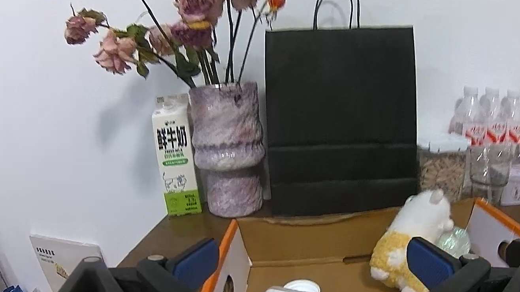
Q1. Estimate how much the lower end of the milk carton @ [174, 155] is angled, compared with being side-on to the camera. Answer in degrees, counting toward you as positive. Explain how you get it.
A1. Ends: lower [186, 215]; upper [167, 96]
Axis, upper to lower (right, down, forward): x=0.11, y=0.98, z=0.15
Result: -9

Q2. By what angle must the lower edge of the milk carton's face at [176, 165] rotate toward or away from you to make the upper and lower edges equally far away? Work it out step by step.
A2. Normal (right, down, forward): x=0.06, y=0.16, z=-0.99
Result: turn it toward me by 13 deg

